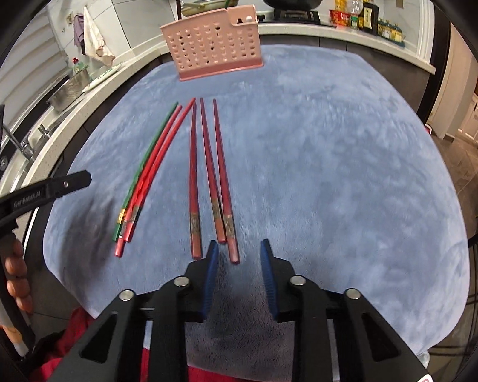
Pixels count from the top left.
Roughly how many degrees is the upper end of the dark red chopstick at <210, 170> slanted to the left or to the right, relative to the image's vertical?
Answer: Left by 8 degrees.
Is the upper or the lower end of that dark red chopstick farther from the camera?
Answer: Upper.
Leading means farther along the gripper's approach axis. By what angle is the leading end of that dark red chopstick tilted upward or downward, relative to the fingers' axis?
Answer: Up by 43 degrees.
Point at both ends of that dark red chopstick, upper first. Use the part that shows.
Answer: <201, 97> and <222, 243>
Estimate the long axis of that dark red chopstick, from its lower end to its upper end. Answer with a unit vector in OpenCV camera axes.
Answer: x=-0.20, y=-0.80, z=0.56
